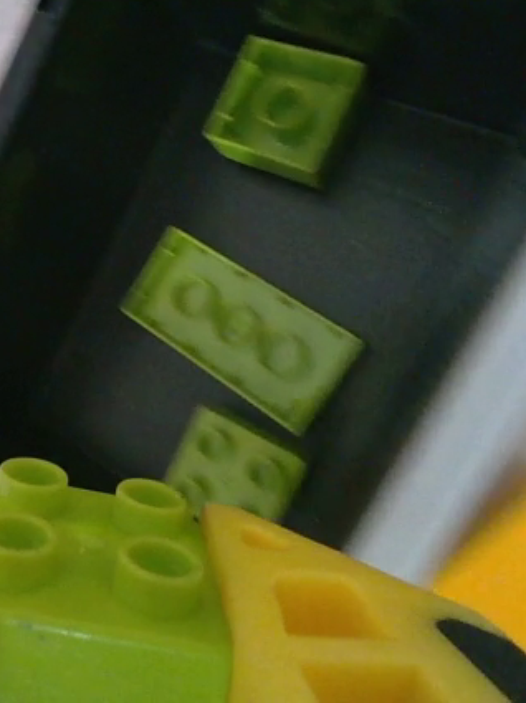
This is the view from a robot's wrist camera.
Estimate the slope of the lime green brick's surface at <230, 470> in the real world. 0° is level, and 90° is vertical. 6 degrees
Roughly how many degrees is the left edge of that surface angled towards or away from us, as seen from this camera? away by 13 degrees
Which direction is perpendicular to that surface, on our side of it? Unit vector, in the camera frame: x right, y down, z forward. (-0.18, -0.12, -0.98)
